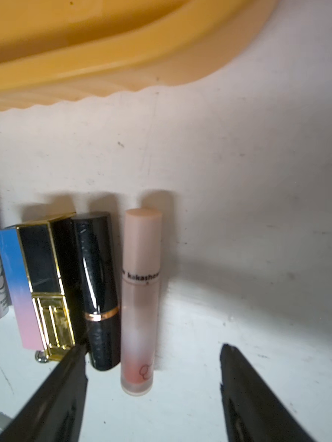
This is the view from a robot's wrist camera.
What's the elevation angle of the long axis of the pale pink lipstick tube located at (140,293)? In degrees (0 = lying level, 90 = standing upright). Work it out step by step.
Ends: upper (143,208); lower (136,395)
Axis, lower to upper (right, down, forward): (0.07, -0.96, -0.26)
Up: (-0.26, 0.22, -0.94)
Result: 1°

